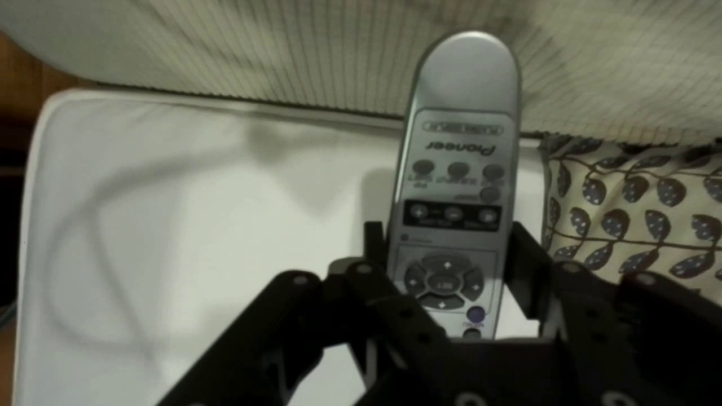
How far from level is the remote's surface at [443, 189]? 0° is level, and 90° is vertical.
8 degrees
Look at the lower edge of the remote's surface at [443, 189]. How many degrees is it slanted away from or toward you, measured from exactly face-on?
5 degrees away from me
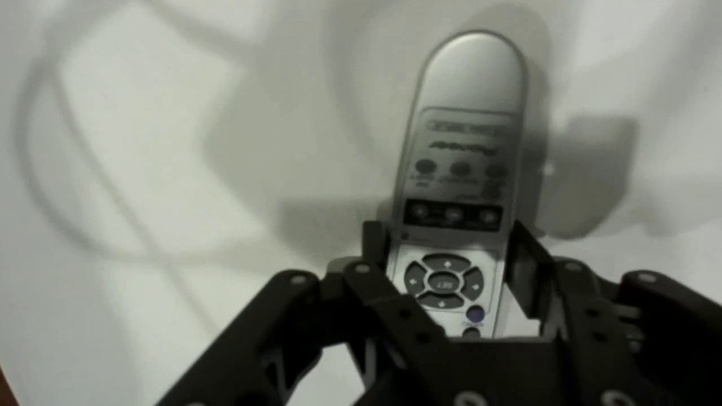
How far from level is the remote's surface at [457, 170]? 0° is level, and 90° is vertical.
3 degrees
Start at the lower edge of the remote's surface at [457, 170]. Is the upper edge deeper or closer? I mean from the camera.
Closer
